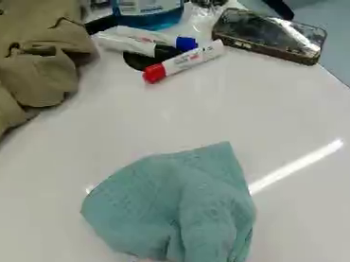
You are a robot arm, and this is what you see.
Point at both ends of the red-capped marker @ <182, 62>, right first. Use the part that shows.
<223, 46> and <143, 78>
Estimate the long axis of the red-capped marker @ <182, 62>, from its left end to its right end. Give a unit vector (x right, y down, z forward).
x=0.88, y=-0.39, z=0.27
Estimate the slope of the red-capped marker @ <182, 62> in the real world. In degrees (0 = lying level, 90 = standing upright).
1°
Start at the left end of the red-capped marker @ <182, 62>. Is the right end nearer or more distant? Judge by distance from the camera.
More distant
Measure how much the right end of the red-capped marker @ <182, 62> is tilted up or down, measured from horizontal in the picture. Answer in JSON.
{"direction": "up", "degrees": 21}
